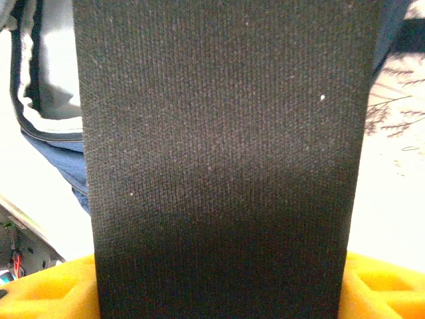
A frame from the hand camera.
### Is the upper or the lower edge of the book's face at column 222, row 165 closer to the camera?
Upper

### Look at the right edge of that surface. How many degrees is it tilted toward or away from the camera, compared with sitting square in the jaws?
1 degree toward

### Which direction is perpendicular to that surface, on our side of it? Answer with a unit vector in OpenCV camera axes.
x=-0.03, y=0.18, z=-0.98

